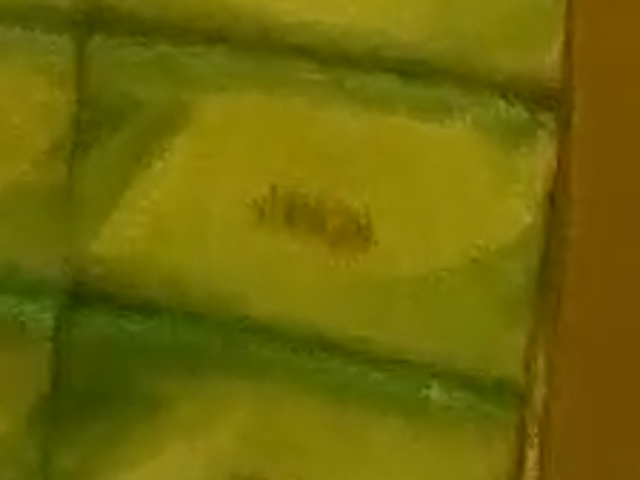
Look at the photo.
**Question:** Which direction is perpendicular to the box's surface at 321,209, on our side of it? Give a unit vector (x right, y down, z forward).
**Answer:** (-0.30, 0.00, -0.96)

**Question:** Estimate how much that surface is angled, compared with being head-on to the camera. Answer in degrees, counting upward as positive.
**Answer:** 1

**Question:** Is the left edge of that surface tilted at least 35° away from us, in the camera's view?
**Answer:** no

